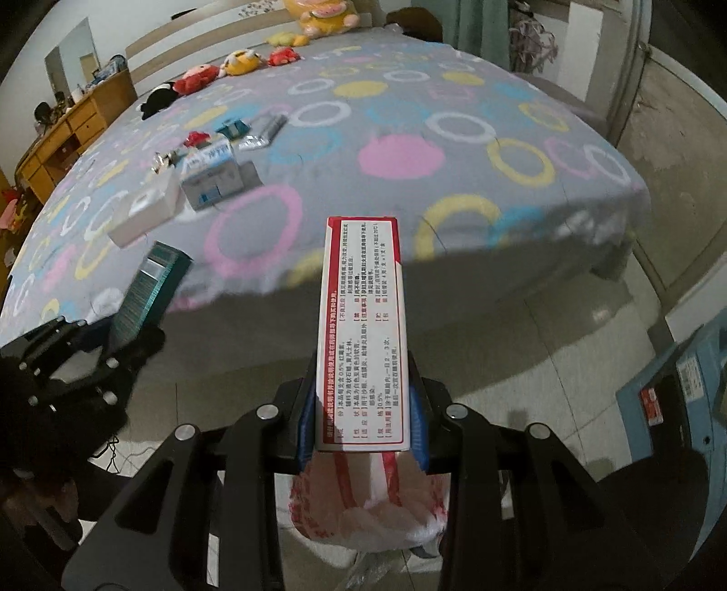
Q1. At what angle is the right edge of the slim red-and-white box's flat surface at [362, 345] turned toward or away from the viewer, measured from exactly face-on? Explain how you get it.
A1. Normal (right, down, forward): (0.01, -0.44, -0.90)
Result: 0 degrees

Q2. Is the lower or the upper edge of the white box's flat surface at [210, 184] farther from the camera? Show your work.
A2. Normal (right, down, forward): (0.44, 0.67, -0.60)
Result: lower

